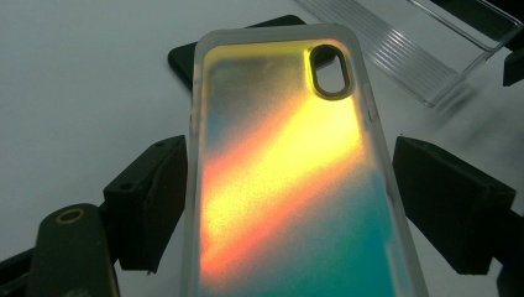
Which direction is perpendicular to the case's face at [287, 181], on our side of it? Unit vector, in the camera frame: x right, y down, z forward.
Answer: [-0.03, -0.41, -0.91]
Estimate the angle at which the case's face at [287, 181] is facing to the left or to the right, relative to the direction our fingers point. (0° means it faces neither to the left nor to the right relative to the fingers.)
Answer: 2° to the left.
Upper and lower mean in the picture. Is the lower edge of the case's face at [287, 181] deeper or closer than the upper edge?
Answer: Closer.
